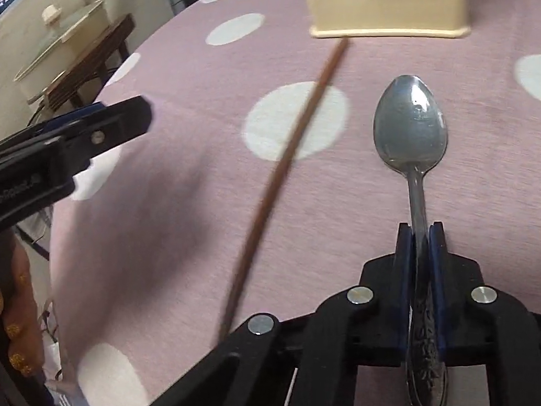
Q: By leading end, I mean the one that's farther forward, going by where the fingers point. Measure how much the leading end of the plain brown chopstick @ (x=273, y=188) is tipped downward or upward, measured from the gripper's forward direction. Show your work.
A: Ends: upper (x=348, y=38); lower (x=221, y=344)
Axis, lower to upper (right, down, forward): x=0.36, y=-0.84, z=0.40
Fingers: x=0.42, y=-0.40, z=0.81
Result: 35 degrees up
